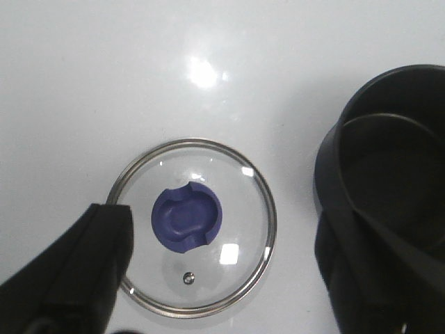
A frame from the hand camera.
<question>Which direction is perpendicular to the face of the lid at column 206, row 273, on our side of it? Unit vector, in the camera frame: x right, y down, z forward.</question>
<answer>[0.01, -0.22, -0.98]</answer>
